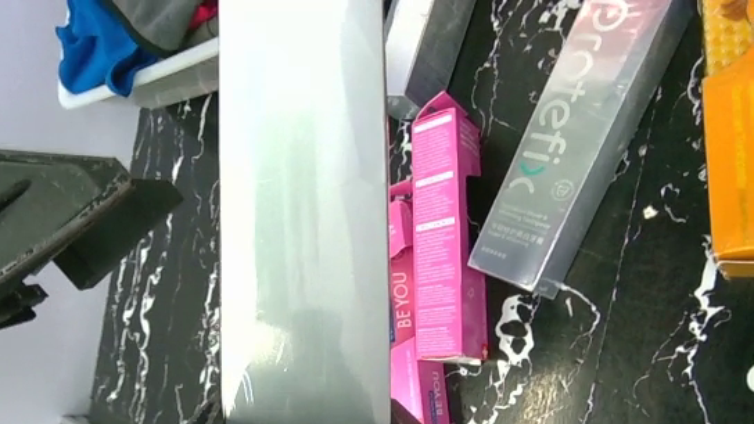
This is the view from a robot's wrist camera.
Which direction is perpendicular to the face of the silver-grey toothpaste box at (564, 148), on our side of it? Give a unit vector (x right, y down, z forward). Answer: x=-0.57, y=-0.26, z=-0.78
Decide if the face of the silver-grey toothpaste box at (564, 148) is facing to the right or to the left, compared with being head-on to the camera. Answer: Left
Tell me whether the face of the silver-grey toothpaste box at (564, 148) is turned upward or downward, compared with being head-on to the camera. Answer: Up
